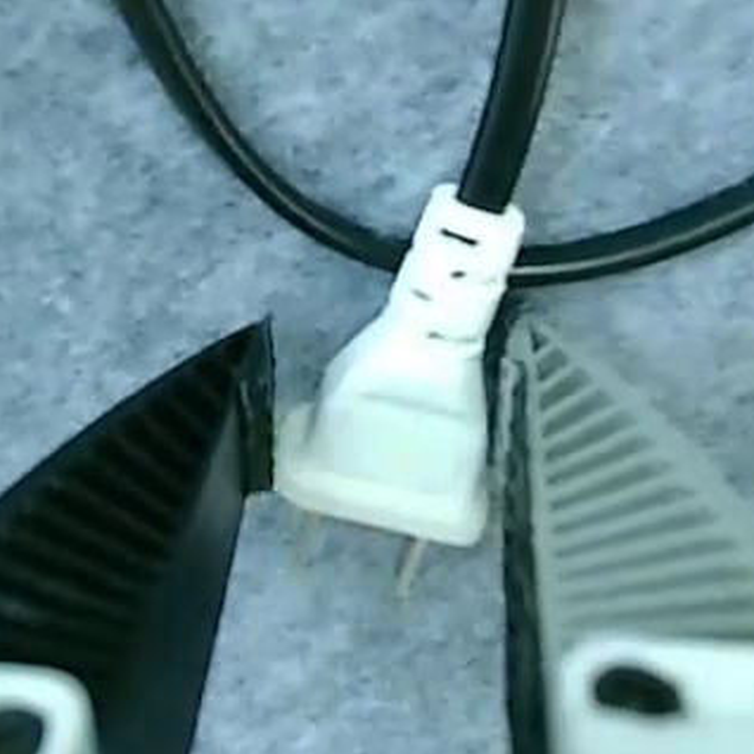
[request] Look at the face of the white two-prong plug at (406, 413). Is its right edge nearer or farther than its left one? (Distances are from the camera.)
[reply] Nearer.
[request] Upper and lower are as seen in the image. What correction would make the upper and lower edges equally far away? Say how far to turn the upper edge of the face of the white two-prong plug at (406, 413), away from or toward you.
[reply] Turn it away from me by 25°.
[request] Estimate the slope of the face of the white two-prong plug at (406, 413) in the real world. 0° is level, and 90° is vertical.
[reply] 19°.
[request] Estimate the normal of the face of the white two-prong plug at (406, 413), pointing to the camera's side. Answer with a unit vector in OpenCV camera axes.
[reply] (-0.17, 0.38, -0.91)
